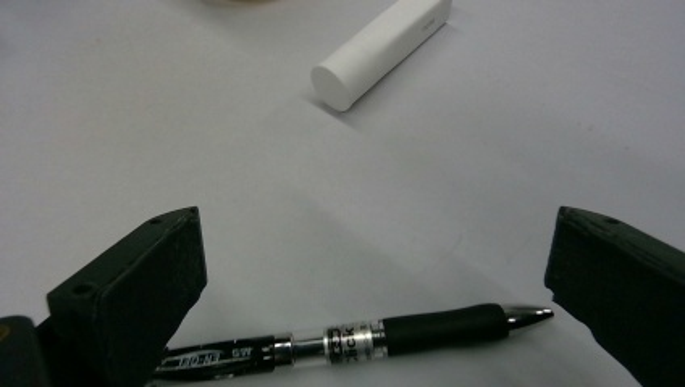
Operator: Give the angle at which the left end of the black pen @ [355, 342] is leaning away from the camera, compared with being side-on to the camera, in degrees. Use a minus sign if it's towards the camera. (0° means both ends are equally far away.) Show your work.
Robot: Ends: left [154, 370]; right [553, 313]
Axis, right to left (right, down, forward): (-0.99, 0.16, 0.03)
Result: 4
